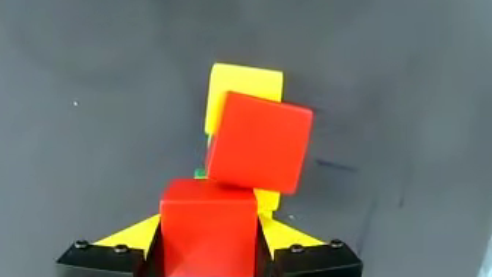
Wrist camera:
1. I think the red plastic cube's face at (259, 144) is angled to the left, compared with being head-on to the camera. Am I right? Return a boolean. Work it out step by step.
Normal (right, down, forward): [0.13, 0.13, -0.98]
Result: False
